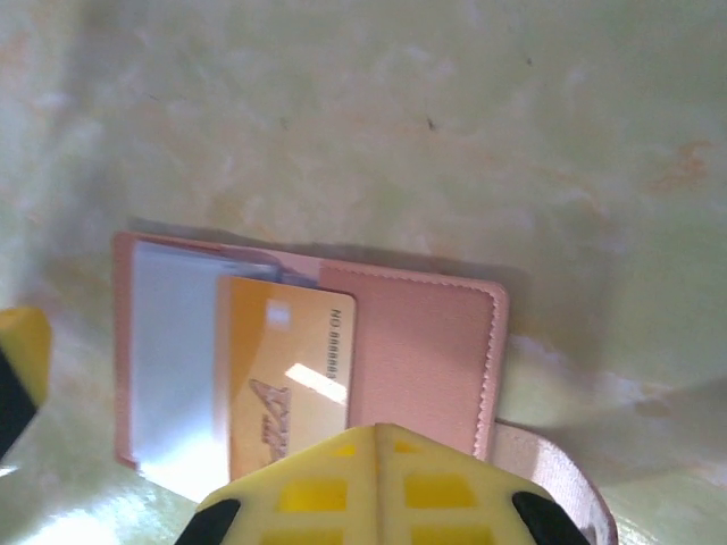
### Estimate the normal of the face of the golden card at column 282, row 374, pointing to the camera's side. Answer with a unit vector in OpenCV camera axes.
(-0.47, 0.08, -0.88)

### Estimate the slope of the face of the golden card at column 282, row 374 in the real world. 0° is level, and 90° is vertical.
2 degrees

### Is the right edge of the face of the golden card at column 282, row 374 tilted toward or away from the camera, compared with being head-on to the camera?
Toward the camera

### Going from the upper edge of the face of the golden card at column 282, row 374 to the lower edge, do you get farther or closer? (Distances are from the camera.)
Farther

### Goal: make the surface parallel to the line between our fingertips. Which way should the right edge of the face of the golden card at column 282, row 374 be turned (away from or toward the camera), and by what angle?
Turn it 27 degrees away from the camera

